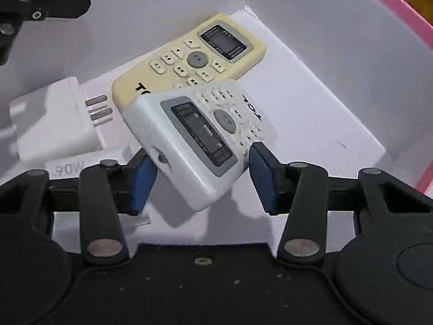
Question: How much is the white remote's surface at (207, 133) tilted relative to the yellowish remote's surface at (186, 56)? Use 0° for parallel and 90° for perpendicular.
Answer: 35°

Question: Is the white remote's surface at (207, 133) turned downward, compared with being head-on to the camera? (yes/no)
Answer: no

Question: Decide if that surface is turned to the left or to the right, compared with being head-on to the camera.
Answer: right

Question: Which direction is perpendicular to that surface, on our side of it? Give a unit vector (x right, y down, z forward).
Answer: x=0.59, y=-0.52, z=-0.62

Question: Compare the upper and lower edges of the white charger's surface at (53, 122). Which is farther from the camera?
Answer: upper

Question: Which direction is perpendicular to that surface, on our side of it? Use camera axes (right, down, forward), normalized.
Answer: x=0.08, y=-0.34, z=-0.94

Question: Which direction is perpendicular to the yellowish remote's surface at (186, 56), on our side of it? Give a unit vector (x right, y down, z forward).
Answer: x=0.11, y=-0.35, z=-0.93

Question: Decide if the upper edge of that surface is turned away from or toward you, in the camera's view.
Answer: away

